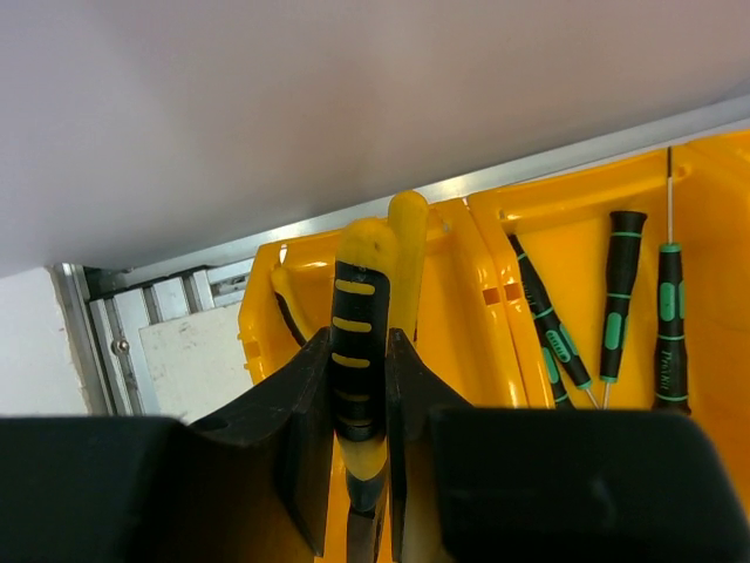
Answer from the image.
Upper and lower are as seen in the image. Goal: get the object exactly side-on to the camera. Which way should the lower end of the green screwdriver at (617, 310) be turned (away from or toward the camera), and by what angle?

Turn it 3 deg toward the camera.

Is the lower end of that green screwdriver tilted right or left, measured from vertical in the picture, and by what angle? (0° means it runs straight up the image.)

7 deg left.

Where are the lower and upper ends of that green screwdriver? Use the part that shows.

(604, 407) and (630, 211)

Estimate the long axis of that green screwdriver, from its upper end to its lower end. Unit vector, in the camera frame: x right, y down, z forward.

(-0.10, 0.99, 0.05)

